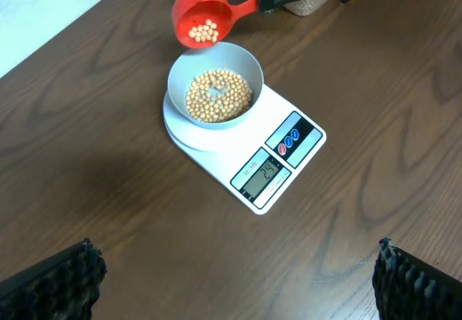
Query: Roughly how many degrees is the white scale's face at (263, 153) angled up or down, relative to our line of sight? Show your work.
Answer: Normal (right, down, forward): (0.06, -0.25, -0.97)
Result: Up by 16°
